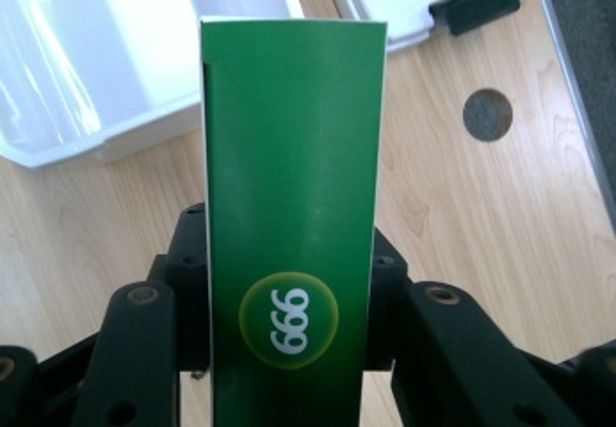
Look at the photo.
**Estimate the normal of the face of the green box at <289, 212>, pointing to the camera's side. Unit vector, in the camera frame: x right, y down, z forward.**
(0.16, 0.23, -0.96)

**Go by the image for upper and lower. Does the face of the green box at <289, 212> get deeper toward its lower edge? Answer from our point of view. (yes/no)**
Yes.

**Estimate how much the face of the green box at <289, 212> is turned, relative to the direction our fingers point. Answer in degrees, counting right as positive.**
-1

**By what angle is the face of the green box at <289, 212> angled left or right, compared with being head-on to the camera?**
Right by 7°.

